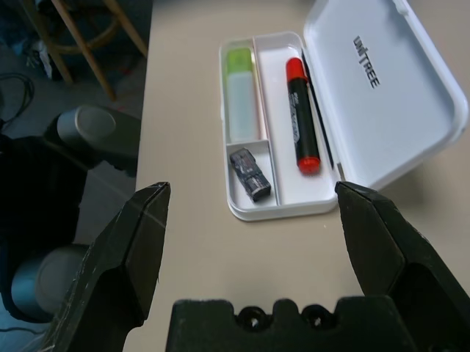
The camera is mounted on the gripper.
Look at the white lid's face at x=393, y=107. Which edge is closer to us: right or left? Right.
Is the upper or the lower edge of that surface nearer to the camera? Lower.
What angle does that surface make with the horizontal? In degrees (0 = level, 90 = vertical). 64 degrees.
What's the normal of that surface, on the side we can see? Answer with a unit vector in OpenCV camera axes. [-0.95, -0.17, -0.27]
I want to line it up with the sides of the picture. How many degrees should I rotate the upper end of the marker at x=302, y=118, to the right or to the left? Turn it 9 degrees right.
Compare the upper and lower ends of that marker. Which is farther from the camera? Upper.
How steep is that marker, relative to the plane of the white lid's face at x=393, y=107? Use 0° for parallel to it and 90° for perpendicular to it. 1 degree.
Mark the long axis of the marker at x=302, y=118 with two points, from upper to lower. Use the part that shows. x=292, y=58 and x=310, y=174
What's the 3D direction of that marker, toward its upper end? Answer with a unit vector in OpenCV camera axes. [0.00, -0.87, 0.49]
